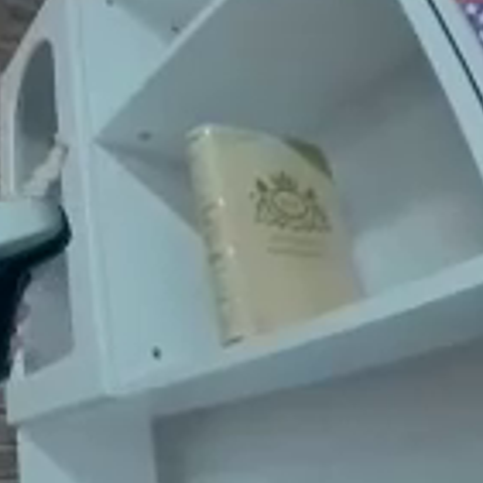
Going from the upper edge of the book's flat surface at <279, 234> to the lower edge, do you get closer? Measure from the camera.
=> Yes.
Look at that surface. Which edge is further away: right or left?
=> Right.
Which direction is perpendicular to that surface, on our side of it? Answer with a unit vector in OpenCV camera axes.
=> x=0.58, y=-0.37, z=-0.73
